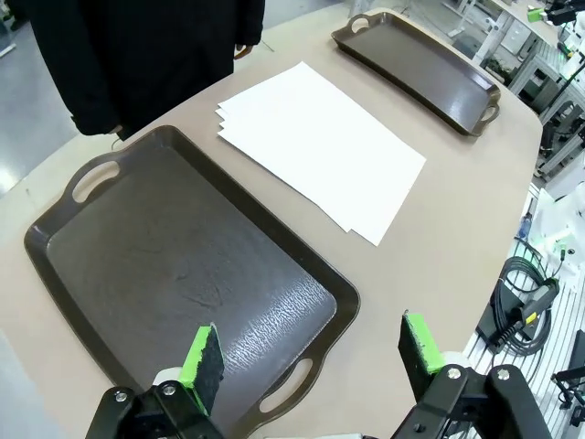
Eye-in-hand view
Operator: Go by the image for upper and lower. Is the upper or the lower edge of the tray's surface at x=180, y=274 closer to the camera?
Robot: the lower edge
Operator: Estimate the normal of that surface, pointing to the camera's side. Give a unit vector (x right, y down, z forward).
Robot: (0.17, -0.44, -0.88)
